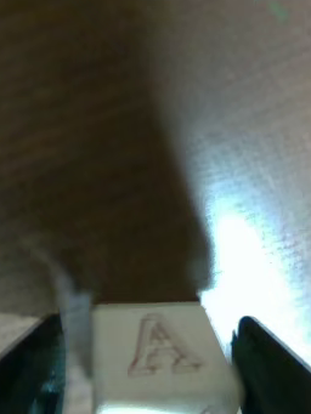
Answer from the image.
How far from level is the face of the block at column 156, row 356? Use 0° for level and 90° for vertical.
90°
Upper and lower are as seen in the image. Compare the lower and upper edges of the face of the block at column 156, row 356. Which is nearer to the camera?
Lower
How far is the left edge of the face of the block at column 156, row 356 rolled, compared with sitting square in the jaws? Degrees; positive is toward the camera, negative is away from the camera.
0
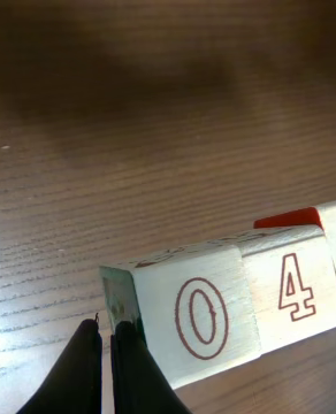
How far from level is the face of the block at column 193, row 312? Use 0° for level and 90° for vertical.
25°
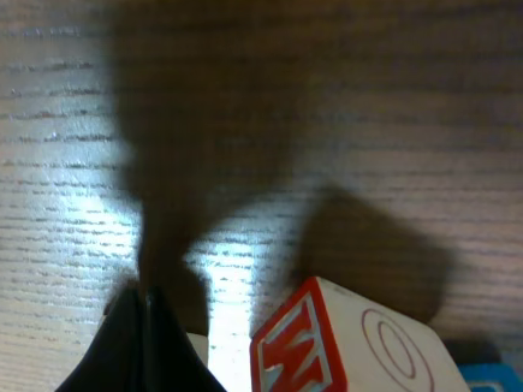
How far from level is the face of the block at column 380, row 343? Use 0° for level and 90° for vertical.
89°
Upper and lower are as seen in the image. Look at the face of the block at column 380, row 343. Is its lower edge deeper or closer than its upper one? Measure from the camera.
Closer
